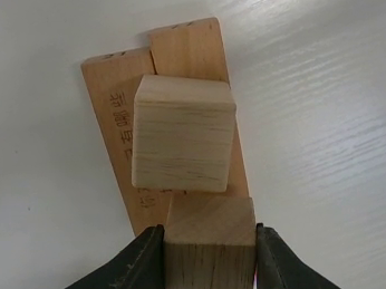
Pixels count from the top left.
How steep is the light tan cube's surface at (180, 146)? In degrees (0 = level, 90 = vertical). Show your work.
Normal (right, down, forward): [0.02, 0.36, -0.93]
Up: [0.00, 0.36, -0.93]
Result: 1°
